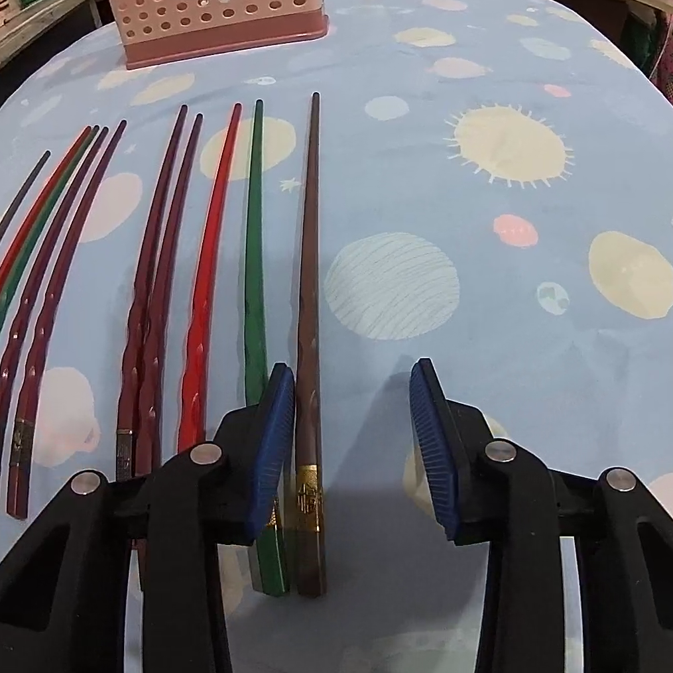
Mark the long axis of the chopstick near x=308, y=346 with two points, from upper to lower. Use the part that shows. x=316, y=93 and x=312, y=597
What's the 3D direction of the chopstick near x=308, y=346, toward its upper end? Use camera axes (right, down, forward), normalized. (-0.02, -0.89, 0.46)
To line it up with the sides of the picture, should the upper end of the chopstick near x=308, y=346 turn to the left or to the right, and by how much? 0 deg
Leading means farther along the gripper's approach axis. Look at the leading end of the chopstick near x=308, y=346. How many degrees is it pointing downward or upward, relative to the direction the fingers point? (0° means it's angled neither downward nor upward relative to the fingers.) up by 40 deg
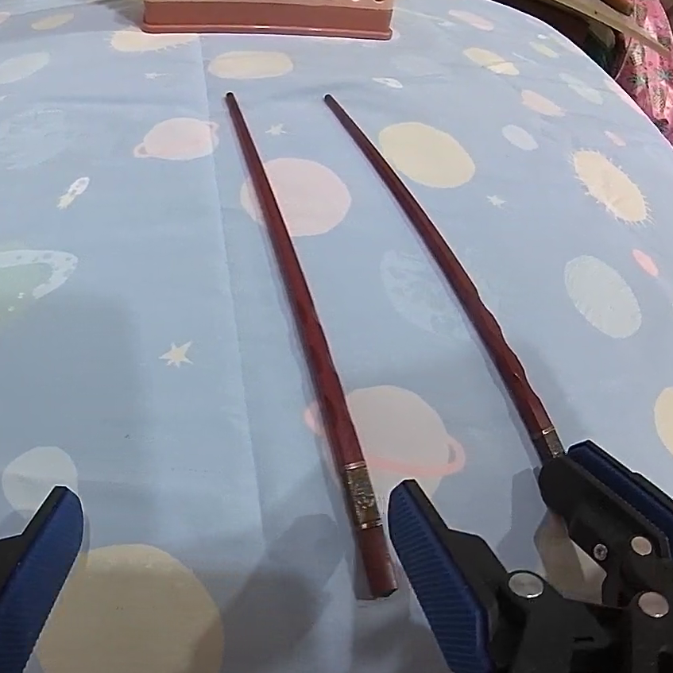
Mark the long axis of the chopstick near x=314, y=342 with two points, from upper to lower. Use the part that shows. x=227, y=93 and x=384, y=596
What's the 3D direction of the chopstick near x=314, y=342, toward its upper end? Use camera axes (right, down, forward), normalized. (-0.29, -0.84, 0.47)
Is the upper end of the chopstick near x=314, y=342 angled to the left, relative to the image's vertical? yes
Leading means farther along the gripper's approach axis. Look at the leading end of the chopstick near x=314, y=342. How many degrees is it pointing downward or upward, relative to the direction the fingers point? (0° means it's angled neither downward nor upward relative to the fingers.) up by 45 deg
